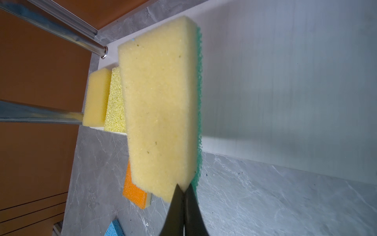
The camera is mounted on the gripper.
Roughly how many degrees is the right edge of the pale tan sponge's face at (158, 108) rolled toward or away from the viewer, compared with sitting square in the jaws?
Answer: 35 deg toward the viewer
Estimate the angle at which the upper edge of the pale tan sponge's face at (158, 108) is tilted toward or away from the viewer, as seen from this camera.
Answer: 7 deg toward the viewer
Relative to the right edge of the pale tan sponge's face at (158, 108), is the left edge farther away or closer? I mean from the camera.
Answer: farther away
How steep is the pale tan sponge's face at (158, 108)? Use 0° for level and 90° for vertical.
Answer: 15 deg
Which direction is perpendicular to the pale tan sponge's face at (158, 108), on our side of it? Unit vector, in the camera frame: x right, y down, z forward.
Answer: x=-0.53, y=0.14, z=-0.83
